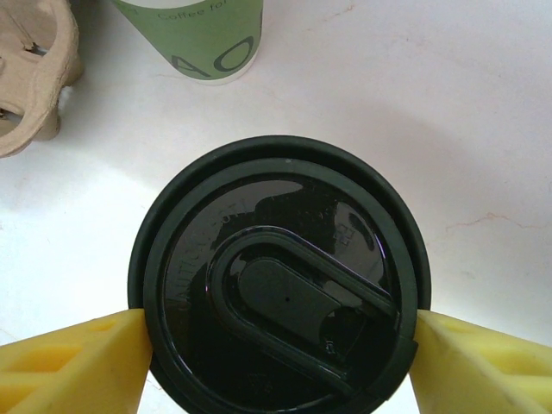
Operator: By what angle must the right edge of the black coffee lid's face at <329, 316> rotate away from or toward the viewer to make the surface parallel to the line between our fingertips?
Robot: Turn it away from the viewer by 3 deg
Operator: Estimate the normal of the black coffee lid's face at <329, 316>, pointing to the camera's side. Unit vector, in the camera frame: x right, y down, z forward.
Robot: (-0.05, -0.14, -0.99)
